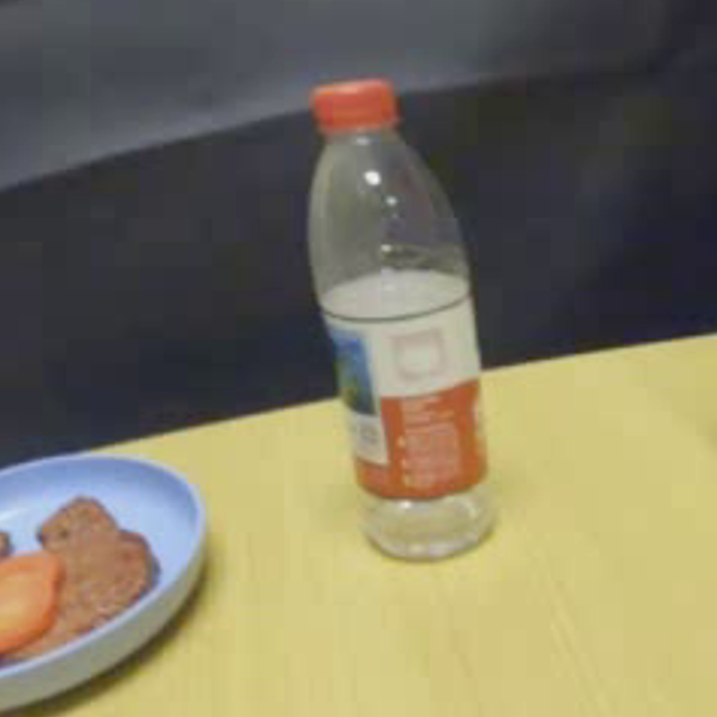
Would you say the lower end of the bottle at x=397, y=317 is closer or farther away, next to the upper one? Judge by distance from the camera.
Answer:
farther away
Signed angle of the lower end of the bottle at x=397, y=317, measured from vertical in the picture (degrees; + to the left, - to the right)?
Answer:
-10
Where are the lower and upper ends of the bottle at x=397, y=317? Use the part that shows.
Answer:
x=428, y=556 and x=349, y=83
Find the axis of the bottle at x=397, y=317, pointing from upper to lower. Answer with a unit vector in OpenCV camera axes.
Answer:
(0.13, 0.96, 0.26)
